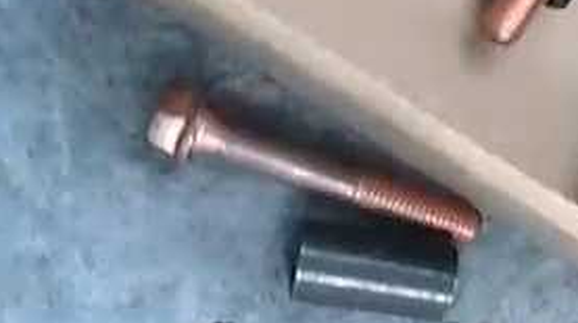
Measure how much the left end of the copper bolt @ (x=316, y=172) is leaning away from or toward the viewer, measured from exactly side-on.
12 degrees toward

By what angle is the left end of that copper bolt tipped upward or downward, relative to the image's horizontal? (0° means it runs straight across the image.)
19 degrees up

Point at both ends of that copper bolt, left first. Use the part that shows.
(x=152, y=116) and (x=479, y=229)

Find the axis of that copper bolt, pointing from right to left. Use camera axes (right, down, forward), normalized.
[-0.93, -0.32, -0.16]

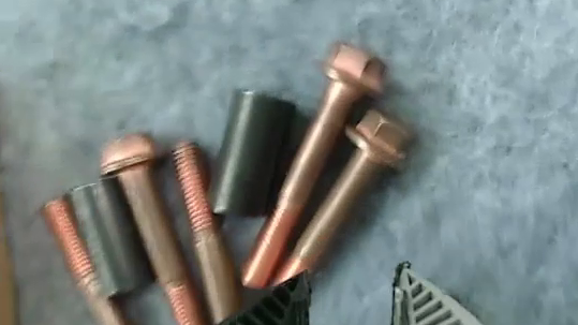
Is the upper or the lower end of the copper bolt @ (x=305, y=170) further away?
lower

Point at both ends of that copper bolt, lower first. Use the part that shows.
(x=250, y=287) and (x=361, y=50)

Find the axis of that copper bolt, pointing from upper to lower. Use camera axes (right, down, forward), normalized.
[-0.41, 0.89, 0.22]

